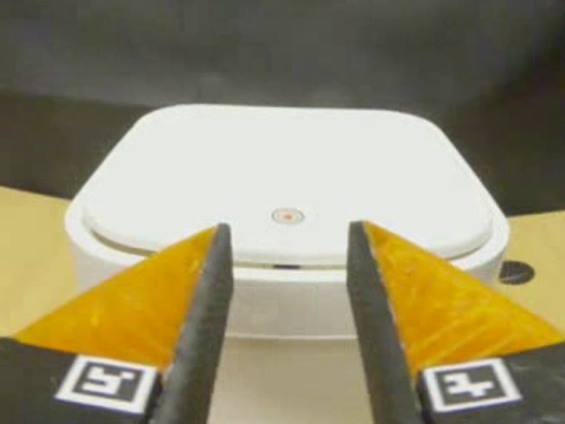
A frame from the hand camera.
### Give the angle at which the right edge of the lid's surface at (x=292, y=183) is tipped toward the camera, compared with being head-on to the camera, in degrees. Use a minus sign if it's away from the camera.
-4

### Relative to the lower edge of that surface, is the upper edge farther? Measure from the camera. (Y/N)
Y

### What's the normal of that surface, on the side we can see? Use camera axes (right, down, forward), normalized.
[0.02, -0.83, -0.56]

